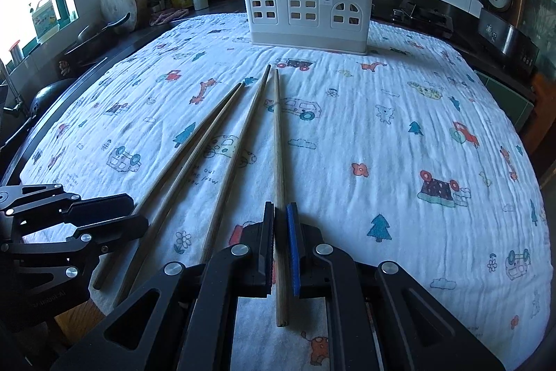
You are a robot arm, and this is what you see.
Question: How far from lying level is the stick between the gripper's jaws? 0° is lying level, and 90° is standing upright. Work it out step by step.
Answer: Ends: upper (276, 69); lower (283, 326)
Axis, lower to upper (right, down, forward): x=-0.02, y=-0.85, z=0.52
Up: x=-0.06, y=-0.53, z=-0.85
Result: 1°.

